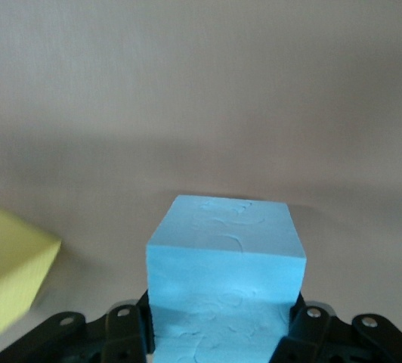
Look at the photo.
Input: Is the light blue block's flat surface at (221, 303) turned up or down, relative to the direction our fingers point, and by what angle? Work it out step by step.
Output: Normal (right, down, forward): [-0.10, 0.29, -0.95]
Fingers: [0.15, -0.08, 0.99]
Result: 13° down
